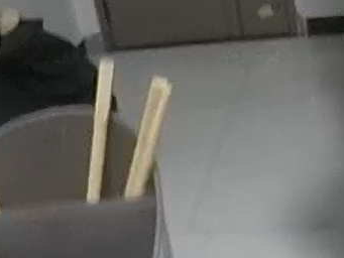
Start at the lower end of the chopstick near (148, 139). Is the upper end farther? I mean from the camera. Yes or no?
no

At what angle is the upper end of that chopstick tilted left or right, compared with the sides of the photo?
14° right

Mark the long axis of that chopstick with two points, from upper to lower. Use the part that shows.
(164, 77) and (133, 200)

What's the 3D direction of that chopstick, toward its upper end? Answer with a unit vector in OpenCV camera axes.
x=0.24, y=-0.90, z=-0.37

